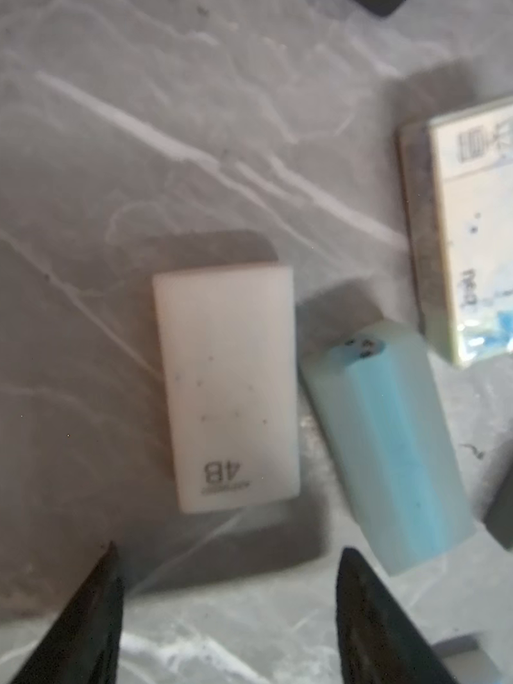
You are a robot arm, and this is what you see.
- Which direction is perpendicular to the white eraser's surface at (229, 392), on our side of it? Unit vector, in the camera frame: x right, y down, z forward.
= x=0.19, y=0.29, z=-0.94
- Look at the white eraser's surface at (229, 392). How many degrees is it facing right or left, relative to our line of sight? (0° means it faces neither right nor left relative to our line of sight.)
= Right by 8 degrees
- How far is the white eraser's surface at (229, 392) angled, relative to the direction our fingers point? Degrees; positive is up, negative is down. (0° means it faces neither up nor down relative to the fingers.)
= 11
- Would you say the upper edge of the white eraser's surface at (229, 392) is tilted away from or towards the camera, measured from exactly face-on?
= Towards the camera
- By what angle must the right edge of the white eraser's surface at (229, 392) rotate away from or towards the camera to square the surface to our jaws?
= Turn it towards the camera by 8 degrees
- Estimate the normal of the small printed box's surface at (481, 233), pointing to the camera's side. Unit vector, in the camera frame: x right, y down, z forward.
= x=0.16, y=0.31, z=-0.94
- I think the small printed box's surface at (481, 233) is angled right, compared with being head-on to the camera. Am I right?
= Yes
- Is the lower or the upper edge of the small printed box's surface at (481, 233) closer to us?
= The upper edge
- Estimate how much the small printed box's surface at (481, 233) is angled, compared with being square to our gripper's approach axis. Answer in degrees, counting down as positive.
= -10
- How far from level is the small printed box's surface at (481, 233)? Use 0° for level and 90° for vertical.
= 1 degree
